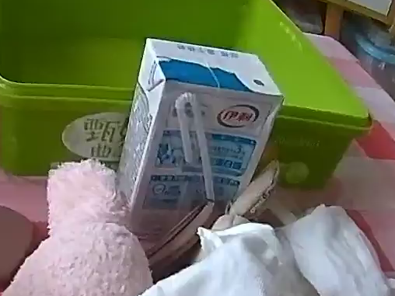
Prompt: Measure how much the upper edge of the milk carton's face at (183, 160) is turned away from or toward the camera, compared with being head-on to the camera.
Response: 40° toward

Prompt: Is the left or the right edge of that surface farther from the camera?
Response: right

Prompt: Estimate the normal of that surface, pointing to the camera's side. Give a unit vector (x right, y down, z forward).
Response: x=0.26, y=0.61, z=-0.74

